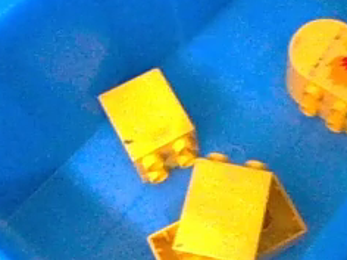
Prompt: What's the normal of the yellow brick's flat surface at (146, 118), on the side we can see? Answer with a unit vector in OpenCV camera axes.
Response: x=-0.11, y=-0.37, z=-0.92

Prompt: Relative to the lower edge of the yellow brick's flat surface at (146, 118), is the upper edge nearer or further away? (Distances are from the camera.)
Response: further away

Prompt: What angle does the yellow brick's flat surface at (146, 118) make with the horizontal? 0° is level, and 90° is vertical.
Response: 2°

